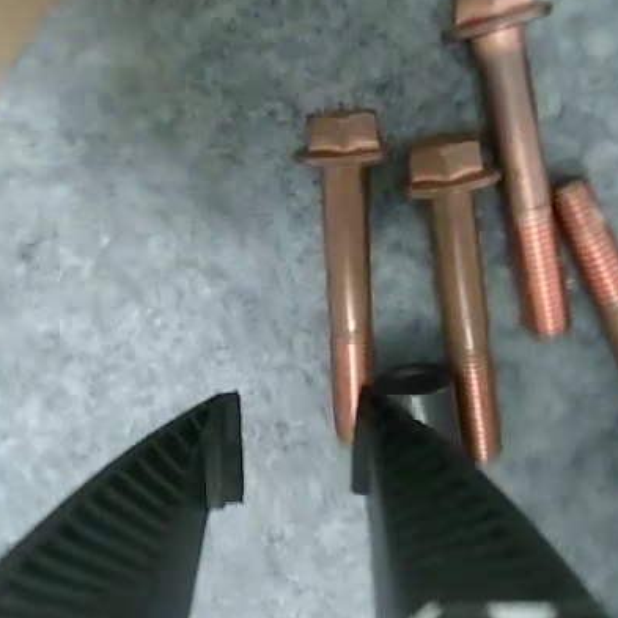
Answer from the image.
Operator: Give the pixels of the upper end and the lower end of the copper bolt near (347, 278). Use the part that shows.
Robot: (344, 112) and (351, 442)
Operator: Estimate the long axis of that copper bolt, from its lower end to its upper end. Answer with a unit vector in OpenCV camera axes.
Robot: (-0.04, -0.93, -0.37)
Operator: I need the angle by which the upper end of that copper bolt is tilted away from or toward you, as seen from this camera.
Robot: 21 deg toward me.
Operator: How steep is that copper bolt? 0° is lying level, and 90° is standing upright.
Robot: 6 deg.
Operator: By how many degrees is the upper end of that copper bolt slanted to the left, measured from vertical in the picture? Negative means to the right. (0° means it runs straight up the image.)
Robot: 1
